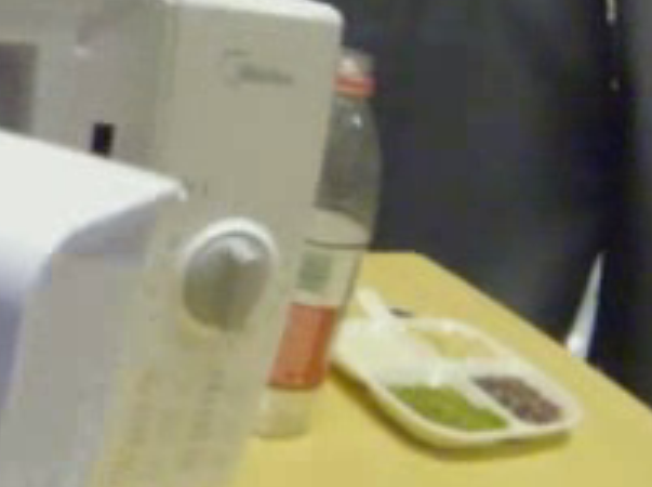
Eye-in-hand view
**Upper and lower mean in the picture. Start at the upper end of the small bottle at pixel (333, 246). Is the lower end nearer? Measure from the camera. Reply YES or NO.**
NO

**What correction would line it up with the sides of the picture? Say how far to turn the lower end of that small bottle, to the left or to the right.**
Turn it 13° right

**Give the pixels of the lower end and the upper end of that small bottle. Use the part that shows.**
(278, 437) and (366, 51)

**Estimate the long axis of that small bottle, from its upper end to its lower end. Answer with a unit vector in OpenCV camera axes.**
x=-0.22, y=0.95, z=0.24

